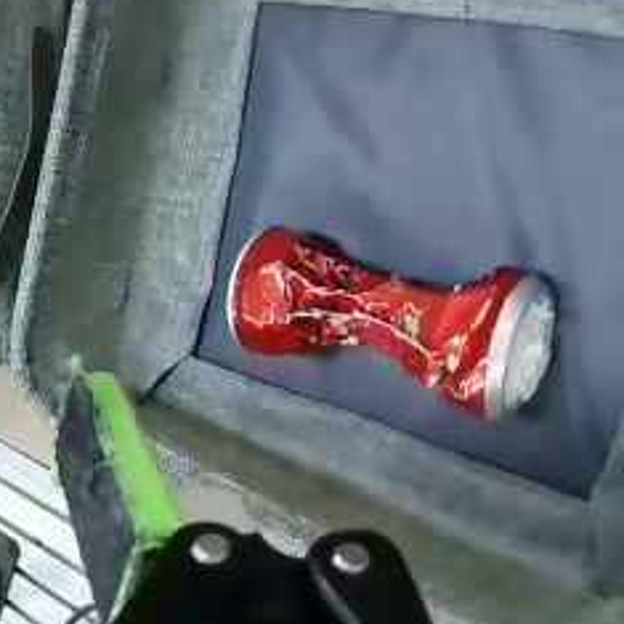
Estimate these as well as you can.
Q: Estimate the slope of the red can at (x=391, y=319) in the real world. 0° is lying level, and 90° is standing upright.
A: 0 degrees
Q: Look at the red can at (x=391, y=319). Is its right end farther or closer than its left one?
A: Closer
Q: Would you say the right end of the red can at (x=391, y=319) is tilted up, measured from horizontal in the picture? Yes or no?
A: No
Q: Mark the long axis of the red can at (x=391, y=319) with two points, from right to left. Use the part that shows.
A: (x=550, y=357) and (x=230, y=279)
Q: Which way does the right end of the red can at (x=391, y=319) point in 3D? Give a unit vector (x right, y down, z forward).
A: [0.87, 0.22, -0.45]
